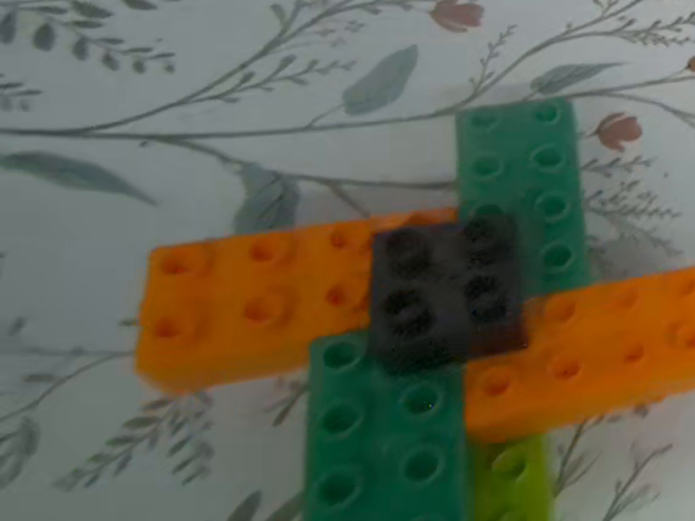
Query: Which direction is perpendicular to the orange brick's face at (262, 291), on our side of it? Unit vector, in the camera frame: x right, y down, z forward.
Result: x=-0.26, y=-0.39, z=-0.88
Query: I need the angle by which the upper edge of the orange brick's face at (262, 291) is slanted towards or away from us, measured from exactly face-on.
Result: Away by 23°.
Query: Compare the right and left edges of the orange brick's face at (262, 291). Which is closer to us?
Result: Right.
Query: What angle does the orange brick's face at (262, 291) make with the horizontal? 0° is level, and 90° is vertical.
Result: 3°.
